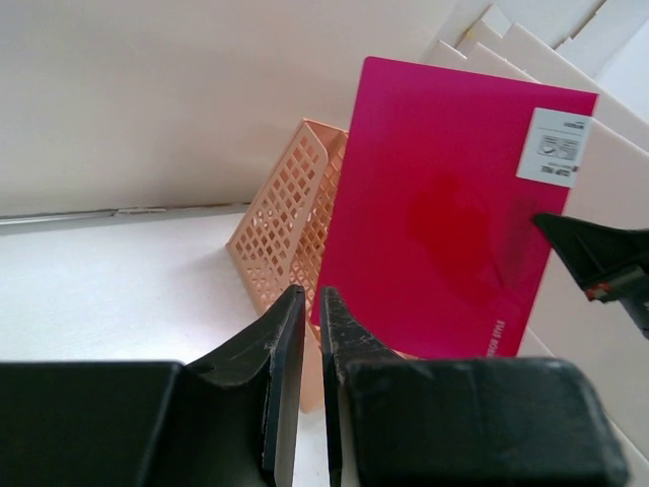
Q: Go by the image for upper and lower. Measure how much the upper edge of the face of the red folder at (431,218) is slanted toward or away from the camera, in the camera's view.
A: toward the camera by 3°
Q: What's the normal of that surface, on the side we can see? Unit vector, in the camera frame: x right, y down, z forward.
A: [-0.24, 0.12, -0.96]
